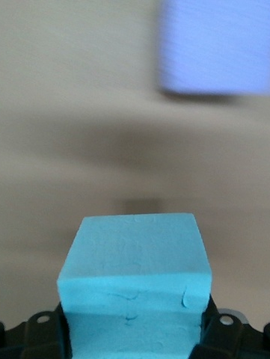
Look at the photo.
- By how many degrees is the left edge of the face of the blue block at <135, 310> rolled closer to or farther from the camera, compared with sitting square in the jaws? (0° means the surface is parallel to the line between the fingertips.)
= 4° closer
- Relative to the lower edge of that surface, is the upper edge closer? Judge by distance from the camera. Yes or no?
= Yes
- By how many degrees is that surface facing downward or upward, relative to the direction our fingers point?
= 10° down
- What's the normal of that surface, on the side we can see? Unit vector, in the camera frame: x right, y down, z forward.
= [-0.02, 0.24, -0.97]
